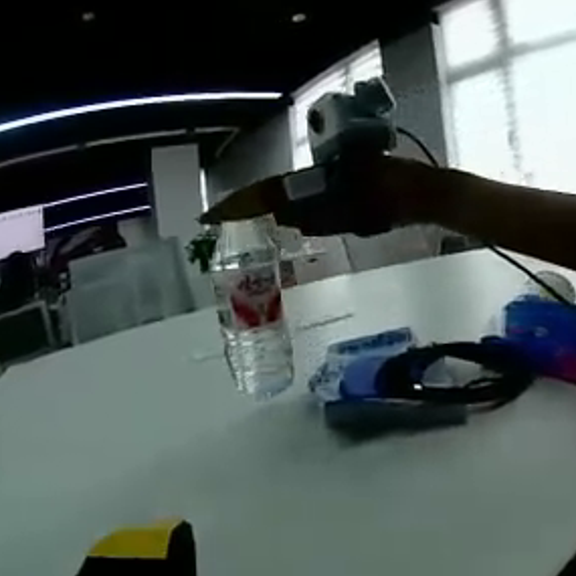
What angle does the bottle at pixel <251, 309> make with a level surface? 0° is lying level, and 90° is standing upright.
87°
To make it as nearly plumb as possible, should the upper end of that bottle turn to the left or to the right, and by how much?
0°
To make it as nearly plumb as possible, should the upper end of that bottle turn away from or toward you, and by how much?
Turn it 3° away from me
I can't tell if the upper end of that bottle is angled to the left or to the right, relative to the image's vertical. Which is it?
To the left
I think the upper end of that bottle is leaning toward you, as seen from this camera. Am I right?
Yes
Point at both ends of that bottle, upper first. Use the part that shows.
<238, 221> and <269, 396>
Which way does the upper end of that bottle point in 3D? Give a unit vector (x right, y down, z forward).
(-0.16, -0.97, -0.16)
